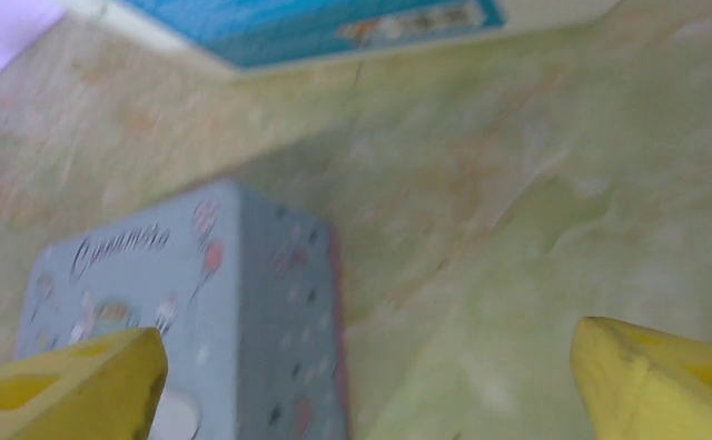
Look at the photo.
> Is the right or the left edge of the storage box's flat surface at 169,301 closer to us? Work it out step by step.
Normal (right, down, forward): [-0.53, -0.19, -0.83]
Result: Right.
